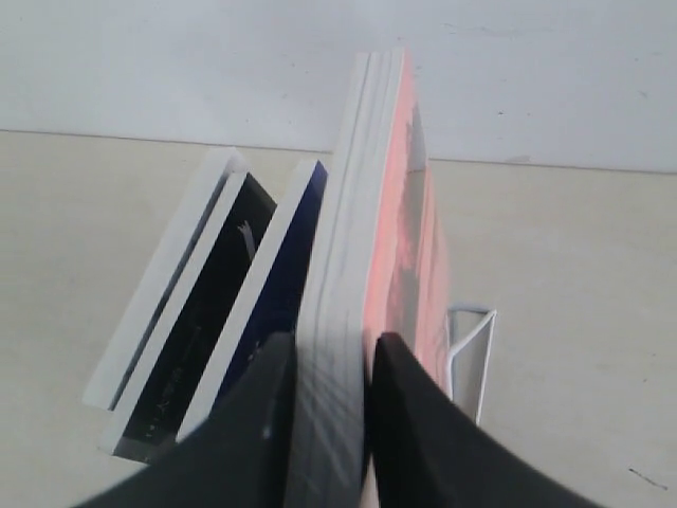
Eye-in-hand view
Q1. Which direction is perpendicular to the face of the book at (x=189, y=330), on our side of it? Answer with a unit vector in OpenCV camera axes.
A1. (0.87, 0.11, -0.48)

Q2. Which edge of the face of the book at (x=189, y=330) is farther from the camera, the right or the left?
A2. Right.

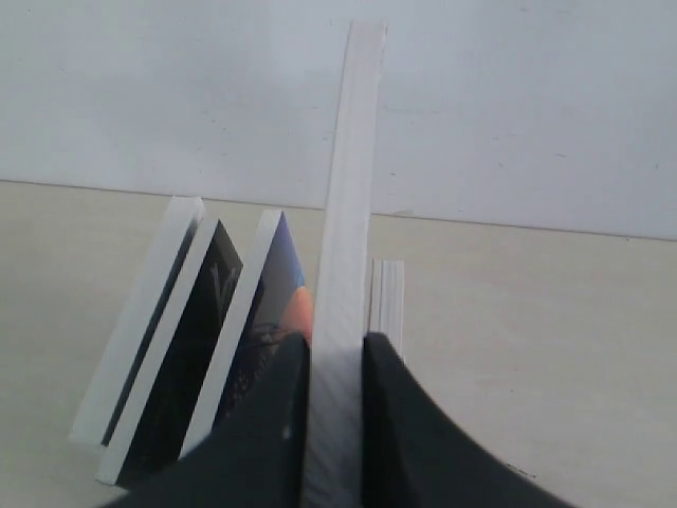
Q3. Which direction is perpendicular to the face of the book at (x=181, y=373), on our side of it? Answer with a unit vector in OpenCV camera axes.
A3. (0.97, 0.08, -0.22)

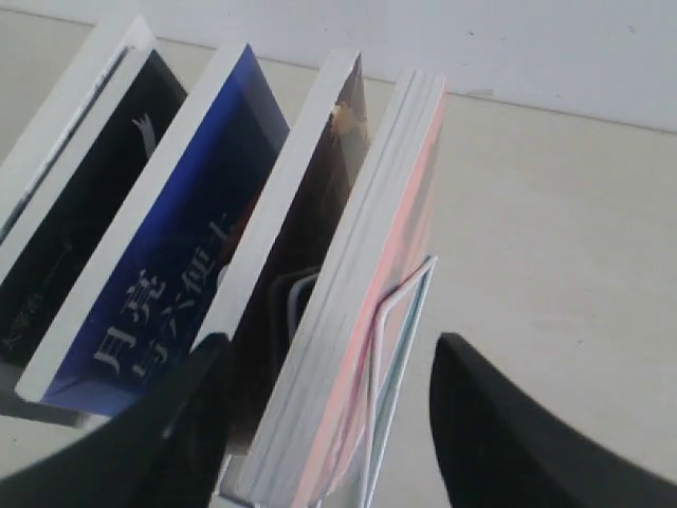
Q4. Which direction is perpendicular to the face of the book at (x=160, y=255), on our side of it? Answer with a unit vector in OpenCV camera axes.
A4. (0.91, 0.26, -0.33)

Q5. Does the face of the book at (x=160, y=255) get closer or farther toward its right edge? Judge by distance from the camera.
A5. Farther.

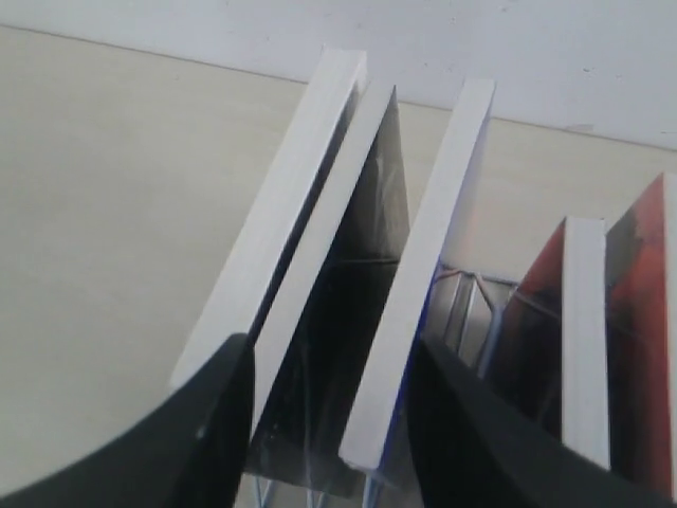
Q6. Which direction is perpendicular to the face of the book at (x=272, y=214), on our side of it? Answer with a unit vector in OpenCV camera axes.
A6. (-0.13, -0.44, -0.89)

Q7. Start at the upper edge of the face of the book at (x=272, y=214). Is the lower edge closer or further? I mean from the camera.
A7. Closer.

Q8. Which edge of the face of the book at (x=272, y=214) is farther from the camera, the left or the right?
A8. Left.

